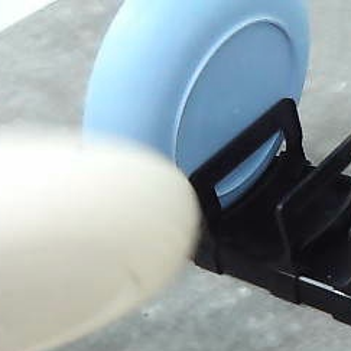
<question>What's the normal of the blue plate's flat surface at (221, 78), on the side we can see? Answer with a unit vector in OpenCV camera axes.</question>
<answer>(0.71, 0.48, -0.51)</answer>
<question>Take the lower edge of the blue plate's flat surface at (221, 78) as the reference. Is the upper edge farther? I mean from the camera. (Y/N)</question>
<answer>N</answer>
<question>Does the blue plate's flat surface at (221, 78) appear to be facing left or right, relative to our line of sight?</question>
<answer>right</answer>
